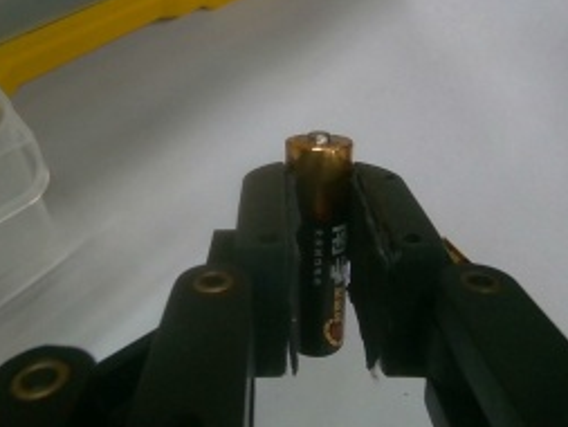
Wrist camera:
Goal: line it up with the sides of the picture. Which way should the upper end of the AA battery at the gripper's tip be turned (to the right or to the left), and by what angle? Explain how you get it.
Ends: upper 323,131; lower 323,356
Result: 0°
